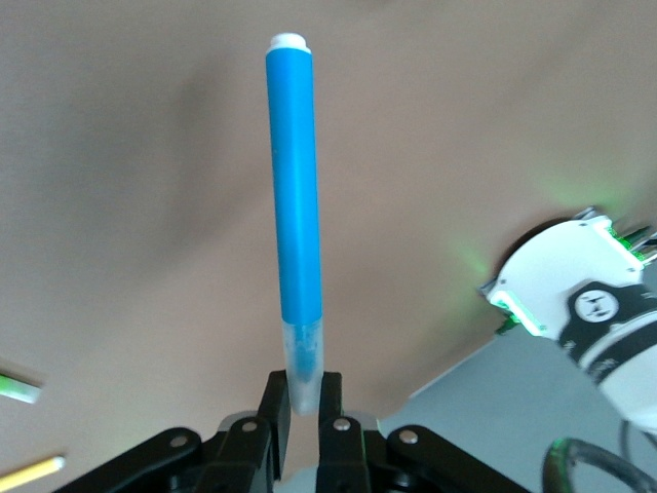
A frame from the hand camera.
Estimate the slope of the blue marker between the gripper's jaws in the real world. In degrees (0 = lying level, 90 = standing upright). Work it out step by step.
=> Ends: lower (305, 414); upper (290, 33)
Axis, upper to lower (right, down, forward): (0.02, 0.97, 0.25)
Up: (0.32, 0.66, -0.68)
Result: 28 degrees
